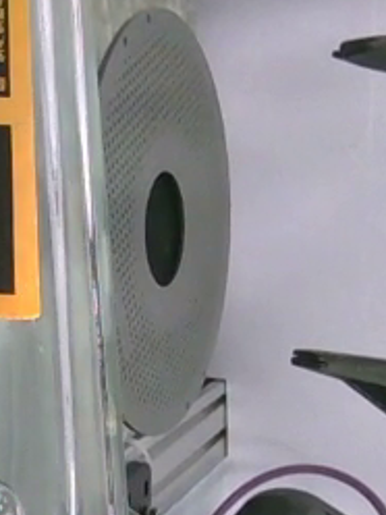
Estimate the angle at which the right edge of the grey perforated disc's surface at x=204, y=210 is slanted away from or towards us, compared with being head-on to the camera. away by 72 degrees
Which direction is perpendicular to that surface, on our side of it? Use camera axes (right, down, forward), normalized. [0.95, 0.01, -0.32]
